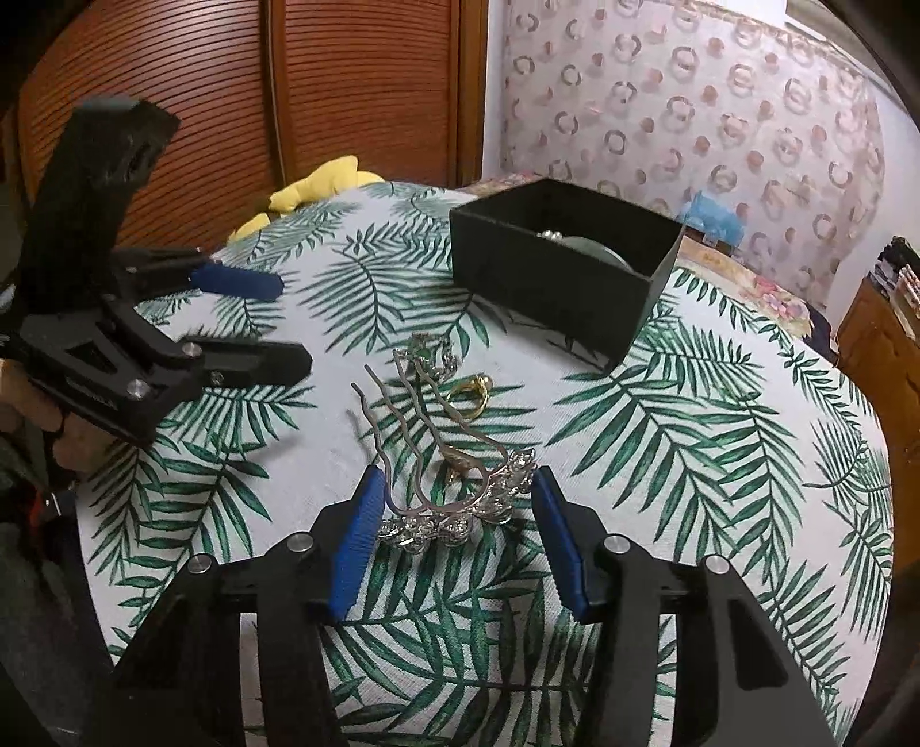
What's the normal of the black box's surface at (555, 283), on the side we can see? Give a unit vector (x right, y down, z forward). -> [-0.64, 0.57, -0.51]
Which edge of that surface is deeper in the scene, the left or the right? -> left
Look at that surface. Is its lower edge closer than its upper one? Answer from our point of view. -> no
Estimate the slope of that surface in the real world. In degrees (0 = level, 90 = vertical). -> 89°
